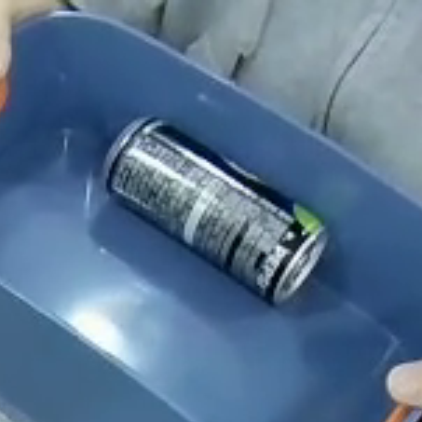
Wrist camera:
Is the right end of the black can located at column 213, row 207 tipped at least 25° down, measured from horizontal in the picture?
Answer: yes
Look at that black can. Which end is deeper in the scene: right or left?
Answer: left
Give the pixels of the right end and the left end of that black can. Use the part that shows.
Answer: column 309, row 275 and column 114, row 144
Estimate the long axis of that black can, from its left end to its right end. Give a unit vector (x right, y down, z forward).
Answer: [0.80, 0.54, -0.26]
